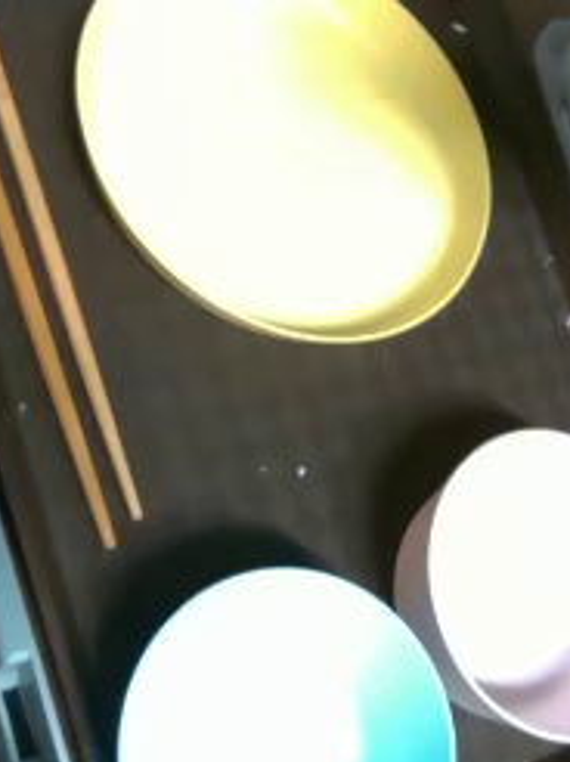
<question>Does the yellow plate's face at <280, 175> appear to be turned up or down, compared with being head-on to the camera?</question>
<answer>Up</answer>
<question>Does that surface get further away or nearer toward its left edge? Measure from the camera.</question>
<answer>Nearer</answer>
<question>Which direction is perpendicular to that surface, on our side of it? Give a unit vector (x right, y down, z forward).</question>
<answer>x=0.44, y=-0.34, z=-0.83</answer>
